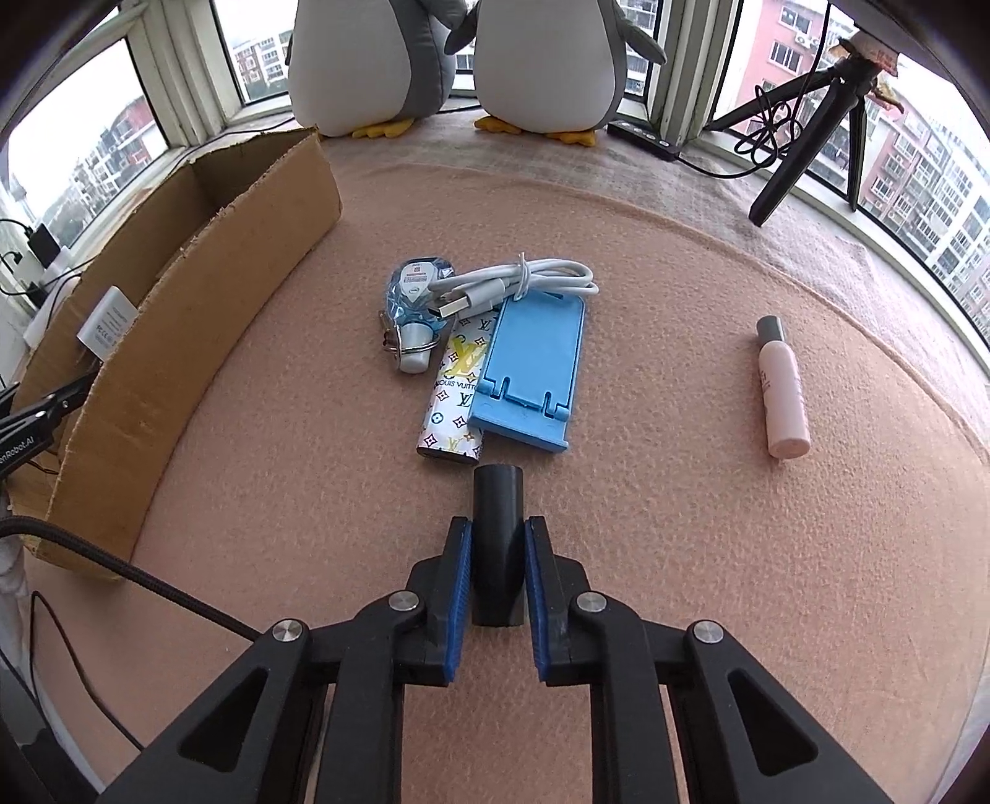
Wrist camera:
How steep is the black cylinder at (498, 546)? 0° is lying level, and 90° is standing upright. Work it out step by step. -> Ends: upper (502, 464); lower (494, 626)
Axis, lower to upper (right, down, forward): x=0.05, y=-0.93, z=0.36
Up: x=-0.02, y=-0.46, z=-0.89
Result: 6°
